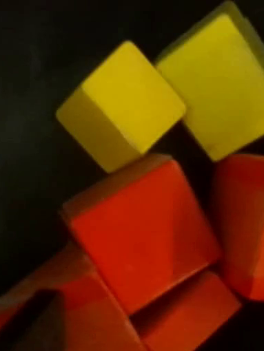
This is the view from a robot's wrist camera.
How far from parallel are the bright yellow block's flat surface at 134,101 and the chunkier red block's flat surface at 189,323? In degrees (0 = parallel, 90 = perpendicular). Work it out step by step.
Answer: Normal (right, down, forward): (0.29, 0.03, -0.96)
Other normal: (0.27, -0.09, -0.96)
Result: 7 degrees
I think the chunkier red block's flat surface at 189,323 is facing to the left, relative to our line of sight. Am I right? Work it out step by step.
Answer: Normal (right, down, forward): (0.27, -0.09, -0.96)
Result: No
